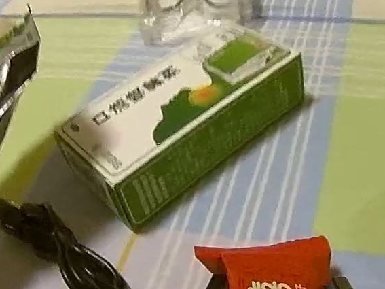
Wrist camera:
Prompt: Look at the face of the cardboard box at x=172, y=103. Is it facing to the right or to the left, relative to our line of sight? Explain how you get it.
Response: Normal (right, down, forward): x=-0.17, y=-0.66, z=-0.73
Result: to the left

